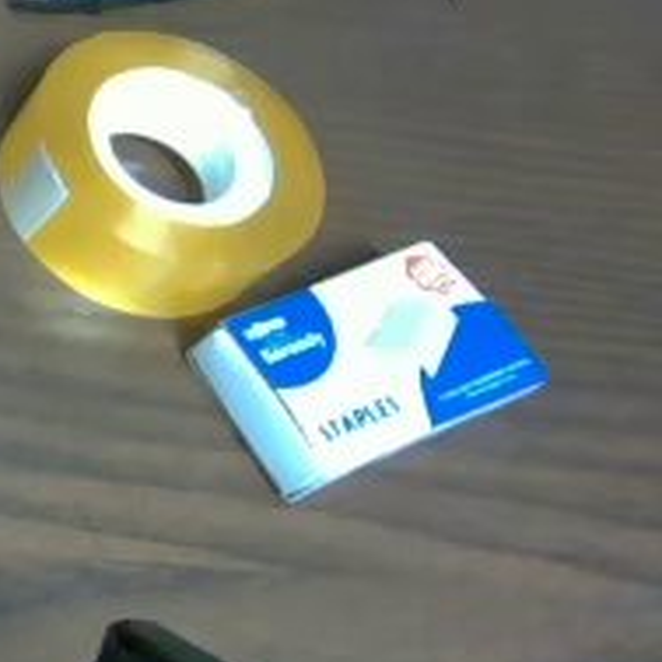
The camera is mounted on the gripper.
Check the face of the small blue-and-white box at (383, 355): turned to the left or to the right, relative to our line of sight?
to the right
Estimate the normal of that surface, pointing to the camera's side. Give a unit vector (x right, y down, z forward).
(0.55, -0.44, -0.71)
